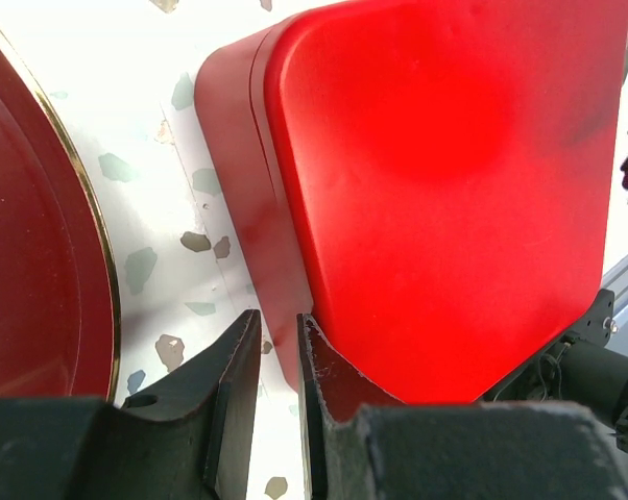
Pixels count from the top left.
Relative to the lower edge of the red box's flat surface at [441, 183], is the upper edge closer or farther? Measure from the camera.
closer

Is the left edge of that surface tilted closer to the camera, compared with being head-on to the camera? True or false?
true

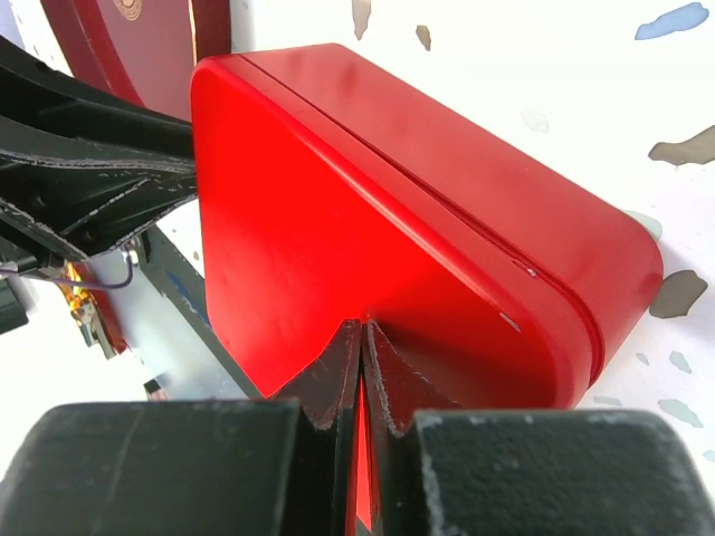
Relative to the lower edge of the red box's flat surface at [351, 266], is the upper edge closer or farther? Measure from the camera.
closer

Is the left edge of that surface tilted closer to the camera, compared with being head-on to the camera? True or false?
false

